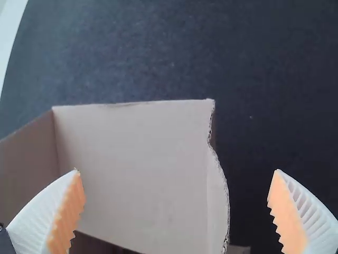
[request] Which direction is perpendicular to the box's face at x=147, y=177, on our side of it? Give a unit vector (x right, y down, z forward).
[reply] x=-0.49, y=0.12, z=-0.87
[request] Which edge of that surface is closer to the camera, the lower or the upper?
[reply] upper
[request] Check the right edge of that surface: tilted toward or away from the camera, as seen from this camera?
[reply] toward
